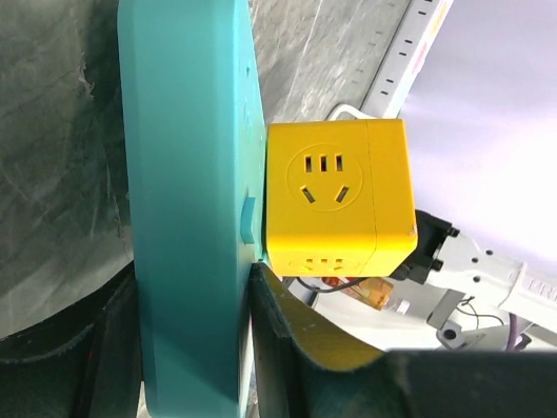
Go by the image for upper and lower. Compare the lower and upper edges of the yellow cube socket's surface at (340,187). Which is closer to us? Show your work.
Normal (right, down, forward): (-0.03, -0.34, -0.94)
Result: Lower
